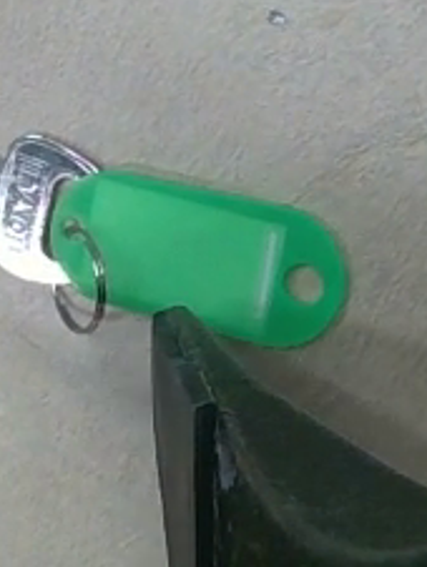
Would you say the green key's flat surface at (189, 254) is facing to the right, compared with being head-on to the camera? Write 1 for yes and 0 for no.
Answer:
0
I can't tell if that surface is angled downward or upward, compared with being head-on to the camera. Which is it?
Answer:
Downward.
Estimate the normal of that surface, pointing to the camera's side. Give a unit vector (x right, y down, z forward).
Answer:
[-0.34, 0.20, -0.92]
